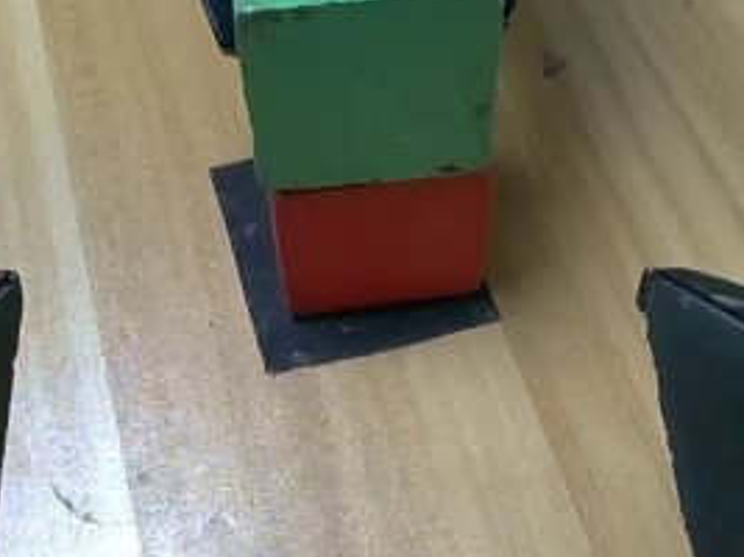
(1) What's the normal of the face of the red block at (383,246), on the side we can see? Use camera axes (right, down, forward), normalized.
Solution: (0.14, 0.81, -0.58)
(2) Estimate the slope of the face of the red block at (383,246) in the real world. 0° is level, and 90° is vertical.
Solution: 85 deg
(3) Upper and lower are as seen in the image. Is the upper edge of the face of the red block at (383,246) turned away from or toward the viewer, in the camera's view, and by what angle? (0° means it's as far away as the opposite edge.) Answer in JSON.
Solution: {"direction": "toward", "degrees": 53}
